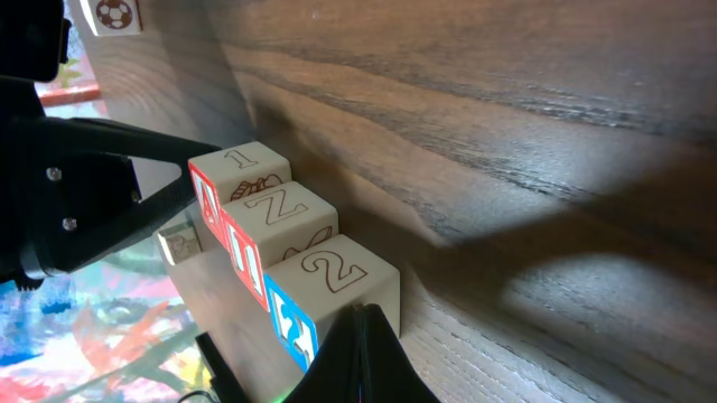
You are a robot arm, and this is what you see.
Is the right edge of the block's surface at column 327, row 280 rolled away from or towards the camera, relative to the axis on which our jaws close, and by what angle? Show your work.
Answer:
Normal (right, down, forward): x=-0.07, y=-0.87, z=-0.49
Line between the fingertips: x=1.00, y=0.01, z=0.00
Result: 4° towards the camera
